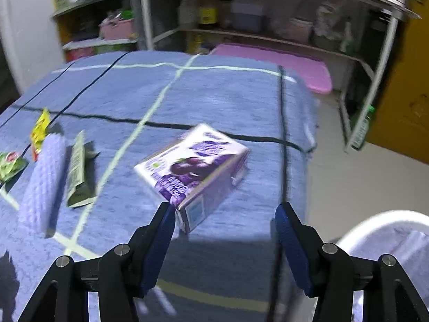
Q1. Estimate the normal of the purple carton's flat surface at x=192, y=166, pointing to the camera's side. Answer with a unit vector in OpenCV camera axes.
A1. (-0.01, -0.69, -0.73)

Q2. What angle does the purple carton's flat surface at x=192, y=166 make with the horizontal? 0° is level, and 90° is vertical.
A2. 2 deg

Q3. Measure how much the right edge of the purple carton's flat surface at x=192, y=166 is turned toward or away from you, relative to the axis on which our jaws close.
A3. 1 deg away

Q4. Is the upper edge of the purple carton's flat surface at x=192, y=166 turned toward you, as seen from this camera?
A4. no

